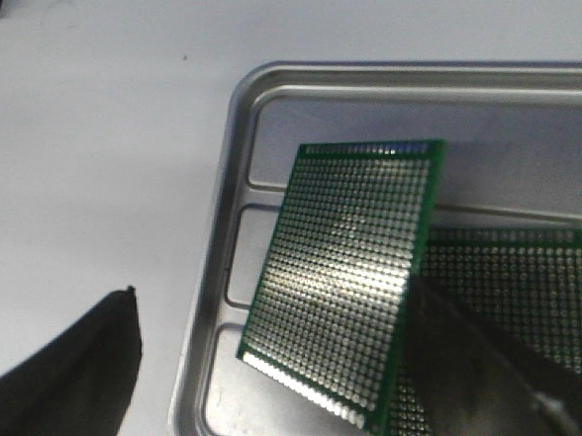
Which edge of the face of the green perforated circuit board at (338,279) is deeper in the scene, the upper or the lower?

the upper edge

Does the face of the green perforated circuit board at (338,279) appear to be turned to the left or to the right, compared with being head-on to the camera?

to the left

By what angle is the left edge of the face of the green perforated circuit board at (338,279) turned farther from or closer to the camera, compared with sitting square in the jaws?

farther from the camera by 41 deg

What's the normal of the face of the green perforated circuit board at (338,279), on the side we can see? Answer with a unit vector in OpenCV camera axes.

[-0.64, -0.30, -0.71]

